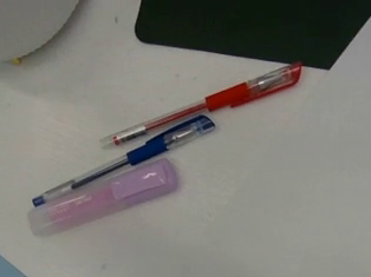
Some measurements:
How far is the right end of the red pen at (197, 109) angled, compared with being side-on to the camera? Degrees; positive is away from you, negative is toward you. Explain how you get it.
Ends: right (303, 71); left (101, 143)
Axis, left to right (right, down, forward): x=0.95, y=-0.30, z=-0.11
Result: -4
